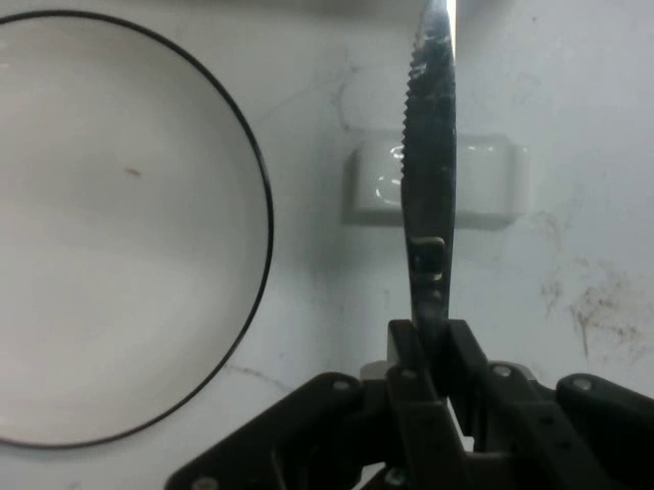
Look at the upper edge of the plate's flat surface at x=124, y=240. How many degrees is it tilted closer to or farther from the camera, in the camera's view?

farther from the camera by 3°

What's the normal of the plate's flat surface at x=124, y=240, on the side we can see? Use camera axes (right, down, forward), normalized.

(-0.03, -0.05, -1.00)

